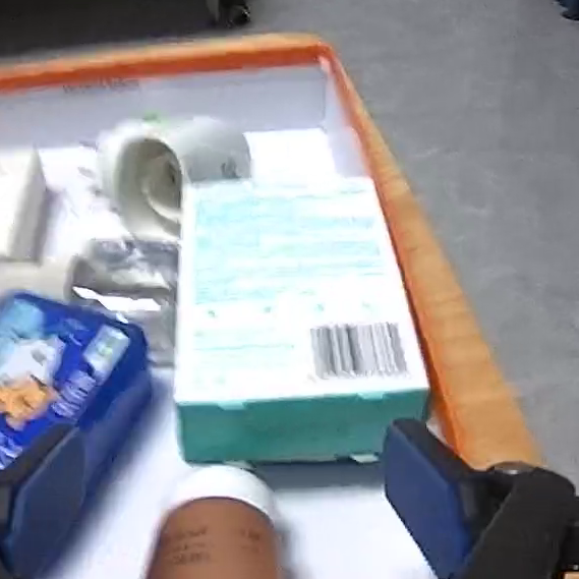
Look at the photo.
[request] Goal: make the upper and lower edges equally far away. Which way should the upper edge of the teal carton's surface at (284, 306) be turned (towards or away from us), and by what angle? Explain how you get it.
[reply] Normal (right, down, forward): x=0.01, y=-0.72, z=-0.69
Result: Turn it 45° towards us
